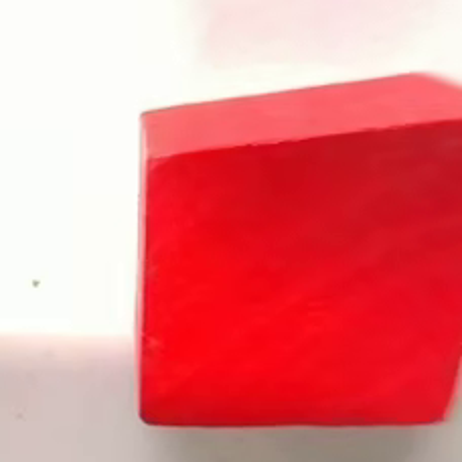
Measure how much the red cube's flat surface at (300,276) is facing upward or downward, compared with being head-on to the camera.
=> down by 20 degrees
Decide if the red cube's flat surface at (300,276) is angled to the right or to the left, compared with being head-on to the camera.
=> right
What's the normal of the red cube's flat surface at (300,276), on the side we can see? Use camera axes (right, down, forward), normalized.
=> x=0.15, y=0.28, z=-0.95
